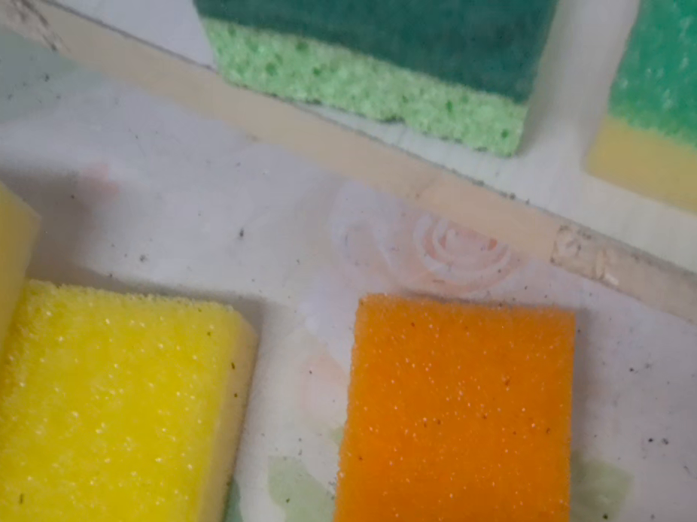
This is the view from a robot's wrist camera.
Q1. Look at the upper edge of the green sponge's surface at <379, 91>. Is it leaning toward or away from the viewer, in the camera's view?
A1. Toward.

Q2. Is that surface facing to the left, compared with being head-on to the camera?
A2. Yes.

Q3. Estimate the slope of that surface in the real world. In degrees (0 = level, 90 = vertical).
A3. 85 deg.

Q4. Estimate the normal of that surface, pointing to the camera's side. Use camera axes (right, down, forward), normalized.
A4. x=-0.37, y=0.77, z=-0.52

